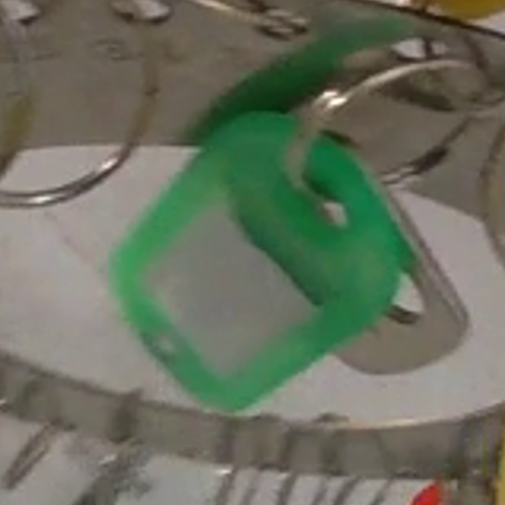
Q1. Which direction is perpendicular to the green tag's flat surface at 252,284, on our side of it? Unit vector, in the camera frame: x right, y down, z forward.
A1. x=-0.31, y=0.56, z=-0.77

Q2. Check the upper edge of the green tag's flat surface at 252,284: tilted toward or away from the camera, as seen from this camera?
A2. toward

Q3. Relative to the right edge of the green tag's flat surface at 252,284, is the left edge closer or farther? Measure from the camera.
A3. farther

